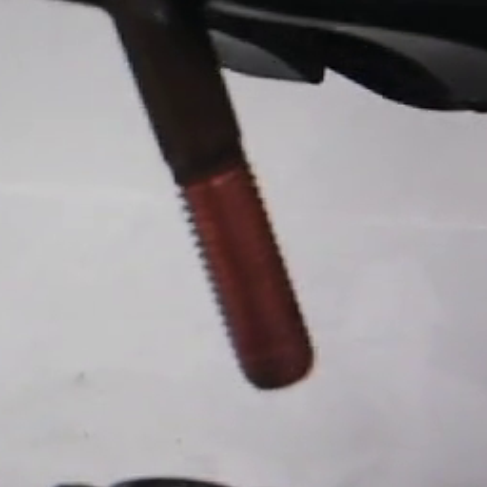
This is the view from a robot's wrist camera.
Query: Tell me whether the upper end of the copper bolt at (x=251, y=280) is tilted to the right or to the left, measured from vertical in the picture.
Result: Left.
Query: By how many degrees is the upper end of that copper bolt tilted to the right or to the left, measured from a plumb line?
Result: Left by 19°.
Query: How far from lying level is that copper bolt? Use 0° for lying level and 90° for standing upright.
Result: 71°.
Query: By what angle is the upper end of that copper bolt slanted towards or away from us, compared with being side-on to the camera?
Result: Towards by 18°.
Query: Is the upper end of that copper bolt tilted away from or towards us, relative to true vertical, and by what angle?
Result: Away by 5°.
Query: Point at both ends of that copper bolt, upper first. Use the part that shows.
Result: (x=214, y=175) and (x=288, y=385)
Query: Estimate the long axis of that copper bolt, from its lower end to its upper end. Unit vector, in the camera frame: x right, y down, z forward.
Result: x=-0.32, y=-0.91, z=-0.26
